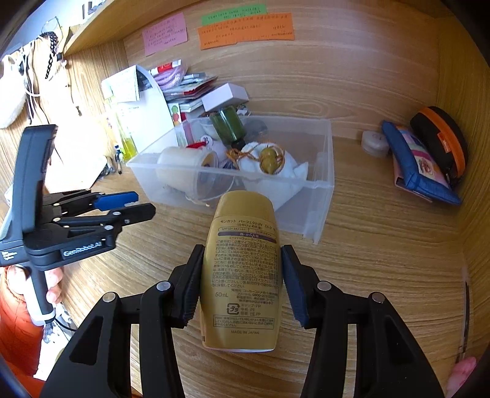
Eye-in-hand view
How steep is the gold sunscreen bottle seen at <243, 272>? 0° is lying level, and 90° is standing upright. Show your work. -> Ends: upper <246, 190>; lower <239, 352>
Axis, lower to upper (right, down, forward): [0.04, -0.80, 0.61]
Up: [-0.11, -0.73, -0.67]
Result: 10 deg
